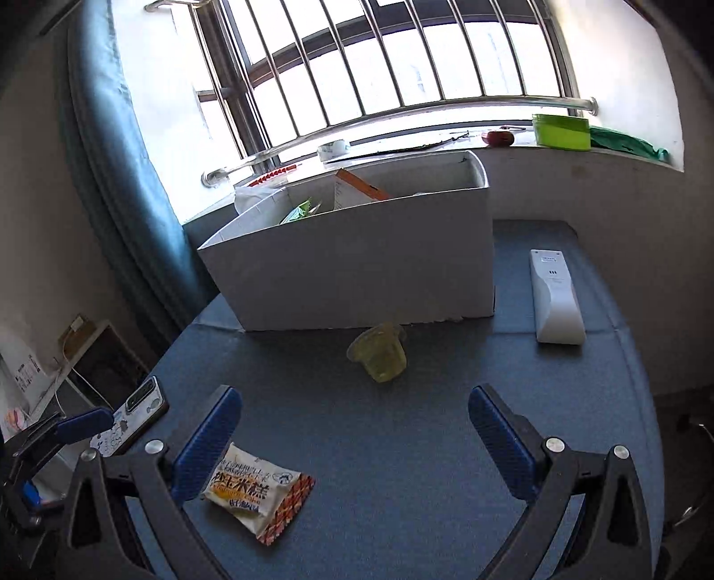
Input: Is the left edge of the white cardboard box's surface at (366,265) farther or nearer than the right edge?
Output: Farther.
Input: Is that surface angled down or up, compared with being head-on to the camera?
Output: Down.
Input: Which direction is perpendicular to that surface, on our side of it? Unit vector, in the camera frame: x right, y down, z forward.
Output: x=-0.21, y=0.58, z=-0.79
